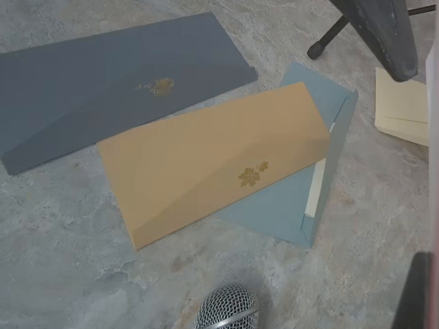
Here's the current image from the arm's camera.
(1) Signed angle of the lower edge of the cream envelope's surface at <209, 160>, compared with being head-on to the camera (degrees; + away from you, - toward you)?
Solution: -21
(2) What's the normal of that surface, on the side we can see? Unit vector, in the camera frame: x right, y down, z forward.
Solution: x=0.11, y=-0.34, z=-0.93
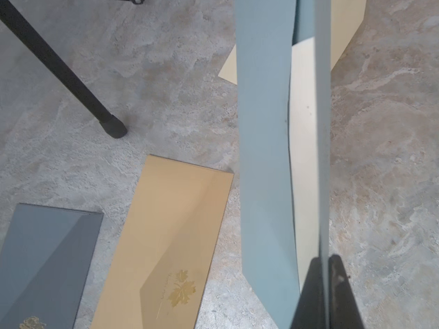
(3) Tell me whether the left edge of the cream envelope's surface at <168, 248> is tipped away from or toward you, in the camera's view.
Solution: Away from me.
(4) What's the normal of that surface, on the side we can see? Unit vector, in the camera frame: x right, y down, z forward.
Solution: x=-0.44, y=-0.12, z=-0.89
